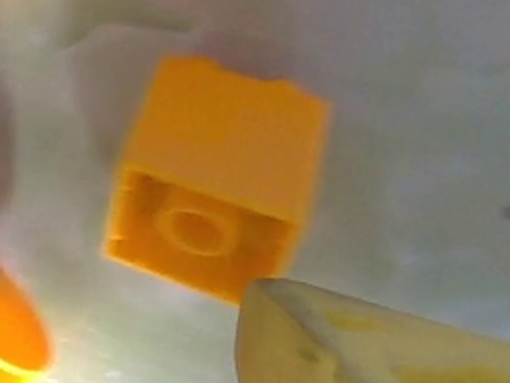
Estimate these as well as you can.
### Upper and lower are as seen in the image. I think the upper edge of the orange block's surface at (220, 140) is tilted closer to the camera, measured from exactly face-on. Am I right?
No.

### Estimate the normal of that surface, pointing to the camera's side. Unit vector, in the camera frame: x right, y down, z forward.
[0.22, -0.55, -0.81]

